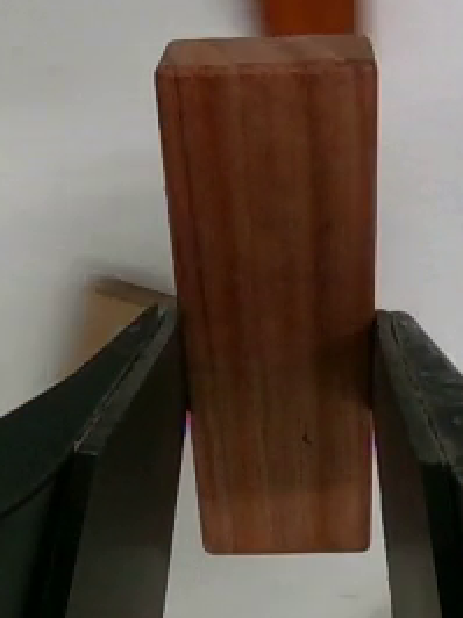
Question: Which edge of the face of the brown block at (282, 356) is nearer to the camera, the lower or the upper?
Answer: Upper.

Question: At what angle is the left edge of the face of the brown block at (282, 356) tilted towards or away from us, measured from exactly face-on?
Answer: 1 deg away.

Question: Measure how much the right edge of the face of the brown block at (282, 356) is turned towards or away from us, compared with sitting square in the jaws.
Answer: 1 deg away.

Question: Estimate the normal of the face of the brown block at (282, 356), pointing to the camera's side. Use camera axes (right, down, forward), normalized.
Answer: [-0.06, 0.53, -0.85]

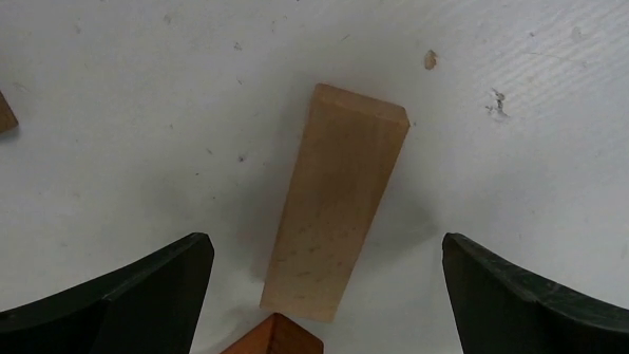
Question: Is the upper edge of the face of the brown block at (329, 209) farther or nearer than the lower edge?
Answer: Nearer.

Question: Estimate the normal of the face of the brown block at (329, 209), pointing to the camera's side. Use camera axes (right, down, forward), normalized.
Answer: [-0.08, 0.49, -0.87]

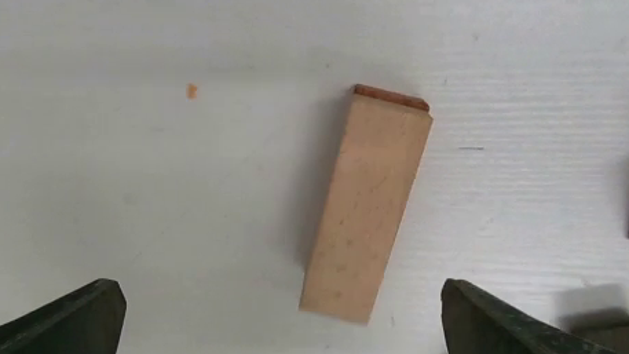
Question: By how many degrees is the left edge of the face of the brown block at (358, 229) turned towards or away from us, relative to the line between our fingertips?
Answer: 3 deg away.

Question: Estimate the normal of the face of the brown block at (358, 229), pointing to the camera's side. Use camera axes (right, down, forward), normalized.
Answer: [-0.03, 0.29, -0.96]

